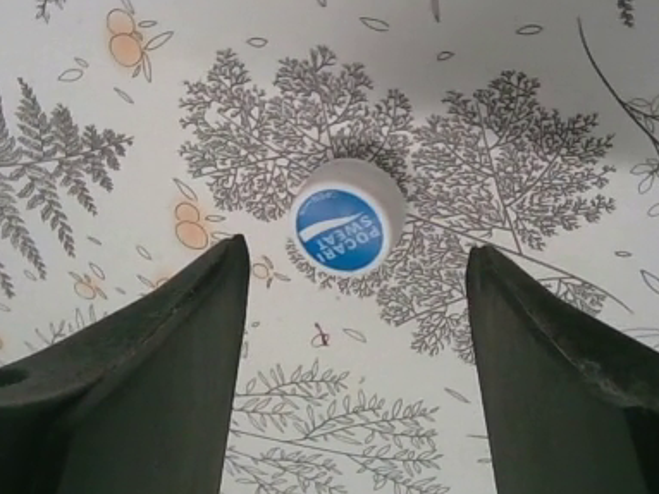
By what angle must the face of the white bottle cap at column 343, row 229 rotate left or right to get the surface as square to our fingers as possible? turn it right by 16°
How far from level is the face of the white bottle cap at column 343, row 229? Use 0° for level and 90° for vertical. 1°
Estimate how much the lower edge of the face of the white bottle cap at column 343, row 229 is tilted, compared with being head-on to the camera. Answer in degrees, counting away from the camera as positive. 28
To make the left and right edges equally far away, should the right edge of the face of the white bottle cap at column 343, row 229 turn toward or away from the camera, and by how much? turn it away from the camera by 18°
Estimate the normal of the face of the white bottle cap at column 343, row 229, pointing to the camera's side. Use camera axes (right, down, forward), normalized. (-0.29, 0.47, -0.83)
